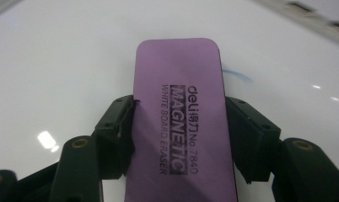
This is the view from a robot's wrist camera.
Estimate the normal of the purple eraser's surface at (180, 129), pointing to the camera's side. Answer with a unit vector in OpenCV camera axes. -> [-0.04, -0.32, -0.95]
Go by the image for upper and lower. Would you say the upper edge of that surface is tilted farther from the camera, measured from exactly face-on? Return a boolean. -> True
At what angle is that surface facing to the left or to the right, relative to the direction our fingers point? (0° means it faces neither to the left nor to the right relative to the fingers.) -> 7° left
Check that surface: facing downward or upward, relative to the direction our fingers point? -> Up
